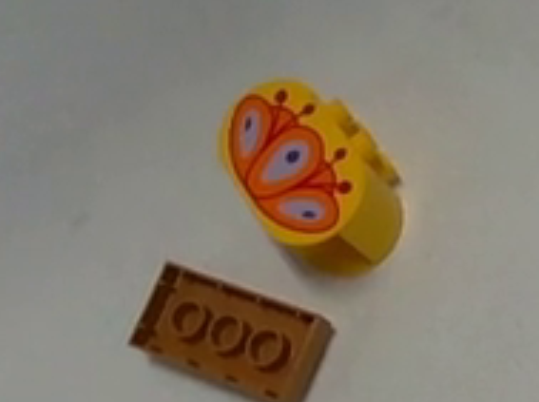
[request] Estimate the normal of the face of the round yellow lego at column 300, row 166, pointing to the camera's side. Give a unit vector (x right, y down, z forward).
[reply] x=-0.47, y=-0.38, z=-0.80
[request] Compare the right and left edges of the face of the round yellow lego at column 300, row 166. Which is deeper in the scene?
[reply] the left edge
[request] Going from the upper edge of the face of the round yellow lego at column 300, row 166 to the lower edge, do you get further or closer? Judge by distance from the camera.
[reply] closer
